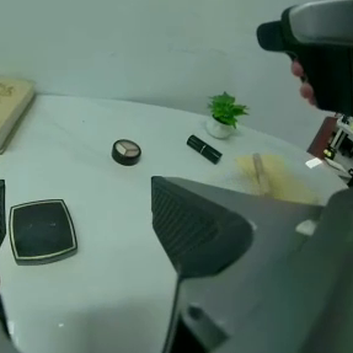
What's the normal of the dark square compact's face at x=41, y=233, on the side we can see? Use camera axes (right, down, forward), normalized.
(0.40, -0.65, -0.65)
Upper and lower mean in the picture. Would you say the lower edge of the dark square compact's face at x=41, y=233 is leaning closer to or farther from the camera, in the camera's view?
closer to the camera
